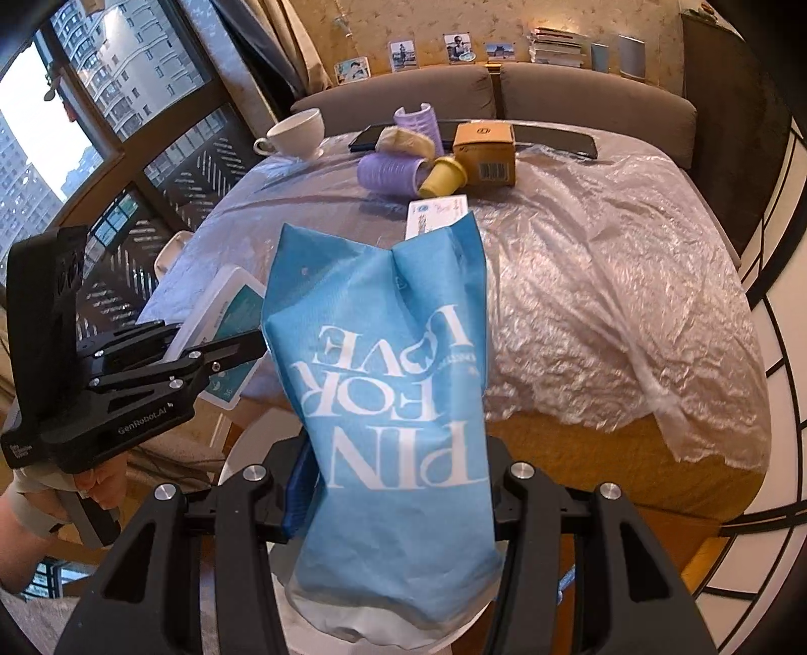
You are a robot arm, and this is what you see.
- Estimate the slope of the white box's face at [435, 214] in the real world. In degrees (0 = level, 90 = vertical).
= 1°
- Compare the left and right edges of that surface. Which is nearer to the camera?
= Right
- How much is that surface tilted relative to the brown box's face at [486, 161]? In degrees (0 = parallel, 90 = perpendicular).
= 83°
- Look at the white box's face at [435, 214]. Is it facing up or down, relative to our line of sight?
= Up
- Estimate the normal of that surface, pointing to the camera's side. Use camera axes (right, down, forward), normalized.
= (-0.25, -0.52, -0.81)
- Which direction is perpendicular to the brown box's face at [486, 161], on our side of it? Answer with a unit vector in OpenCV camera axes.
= (-0.22, 0.78, -0.59)
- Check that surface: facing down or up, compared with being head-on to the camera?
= Down
